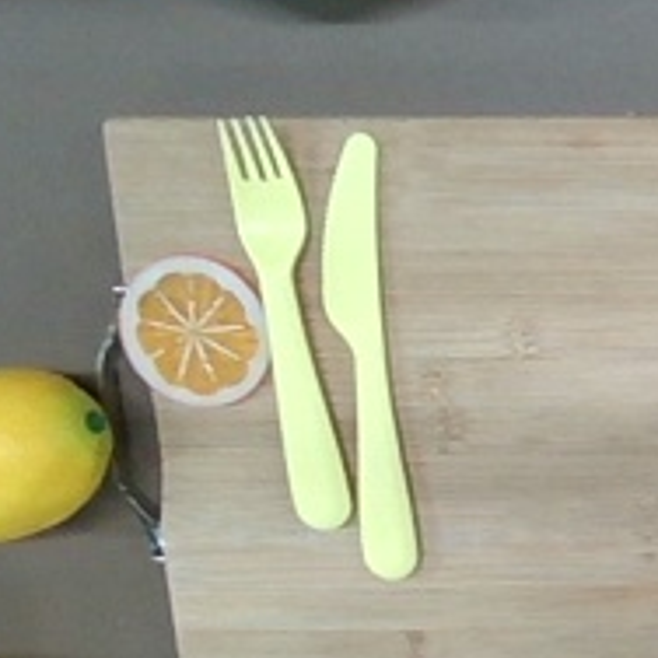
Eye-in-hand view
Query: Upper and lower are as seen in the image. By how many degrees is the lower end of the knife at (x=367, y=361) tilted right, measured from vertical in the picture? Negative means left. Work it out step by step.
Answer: Ends: lower (x=398, y=579); upper (x=336, y=135)
Result: 8
